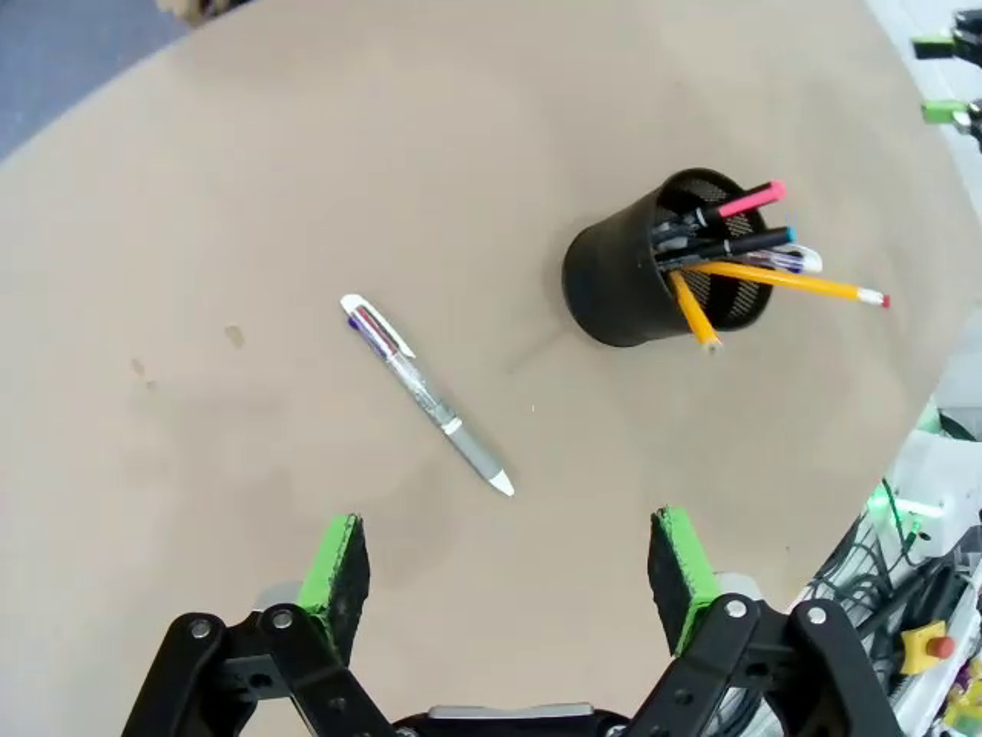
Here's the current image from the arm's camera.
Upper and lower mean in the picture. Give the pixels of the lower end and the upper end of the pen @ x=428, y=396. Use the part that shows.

x=510, y=497 and x=347, y=293

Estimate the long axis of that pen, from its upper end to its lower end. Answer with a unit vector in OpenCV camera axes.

x=0.61, y=0.78, z=0.13

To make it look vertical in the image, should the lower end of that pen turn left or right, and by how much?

Turn it left by 39 degrees

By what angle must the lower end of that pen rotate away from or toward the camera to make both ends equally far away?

Turn it toward the camera by 6 degrees

